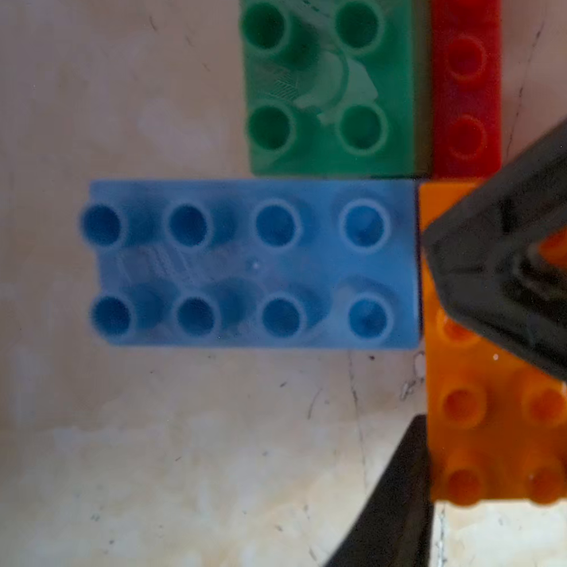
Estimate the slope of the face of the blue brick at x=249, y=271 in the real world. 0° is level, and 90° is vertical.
2 degrees.
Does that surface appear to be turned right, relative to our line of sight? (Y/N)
N
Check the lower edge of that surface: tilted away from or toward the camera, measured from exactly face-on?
Away from the camera.
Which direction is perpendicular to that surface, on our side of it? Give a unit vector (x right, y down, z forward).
(-0.48, 0.28, -0.83)
